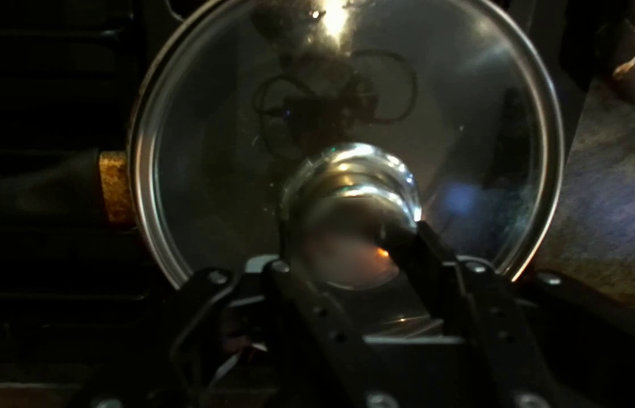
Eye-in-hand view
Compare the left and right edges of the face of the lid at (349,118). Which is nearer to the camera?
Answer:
Left
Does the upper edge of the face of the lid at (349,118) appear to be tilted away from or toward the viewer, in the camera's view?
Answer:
Toward
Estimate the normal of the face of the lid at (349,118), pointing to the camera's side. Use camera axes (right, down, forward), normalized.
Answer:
x=0.10, y=0.40, z=-0.91
